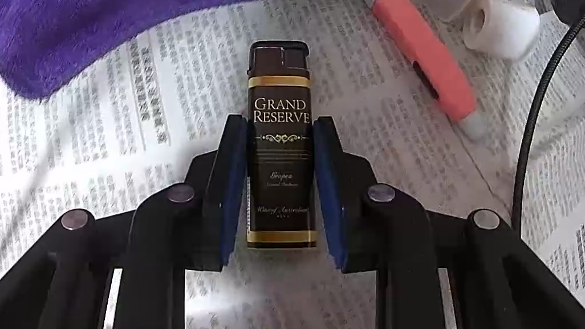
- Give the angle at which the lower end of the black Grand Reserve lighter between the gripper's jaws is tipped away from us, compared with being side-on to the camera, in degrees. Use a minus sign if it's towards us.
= -10
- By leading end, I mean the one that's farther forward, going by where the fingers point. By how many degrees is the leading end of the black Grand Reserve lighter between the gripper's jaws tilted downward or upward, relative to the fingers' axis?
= Upward by 48°.
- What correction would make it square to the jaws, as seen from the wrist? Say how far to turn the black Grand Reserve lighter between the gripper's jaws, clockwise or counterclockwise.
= Turn it counterclockwise by 1°.
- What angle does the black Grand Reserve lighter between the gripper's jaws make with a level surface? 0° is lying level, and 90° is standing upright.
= 4°.
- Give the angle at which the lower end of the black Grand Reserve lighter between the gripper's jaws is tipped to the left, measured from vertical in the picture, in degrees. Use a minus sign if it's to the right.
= 1
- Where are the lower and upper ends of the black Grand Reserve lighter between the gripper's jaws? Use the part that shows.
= 279,248 and 281,41
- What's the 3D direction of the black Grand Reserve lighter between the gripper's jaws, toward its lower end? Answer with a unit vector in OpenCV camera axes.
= x=0.00, y=0.99, z=-0.10
